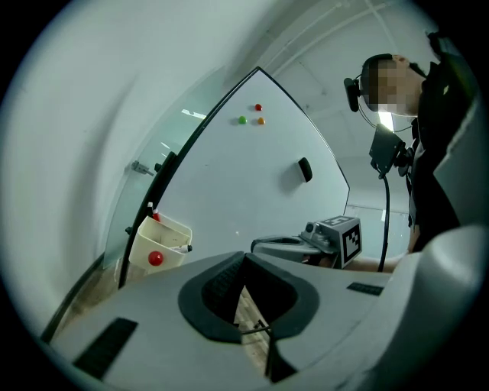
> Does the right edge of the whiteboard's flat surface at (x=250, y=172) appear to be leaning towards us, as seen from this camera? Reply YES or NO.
NO
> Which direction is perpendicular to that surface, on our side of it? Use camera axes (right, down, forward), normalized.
[0.44, 0.07, -0.90]
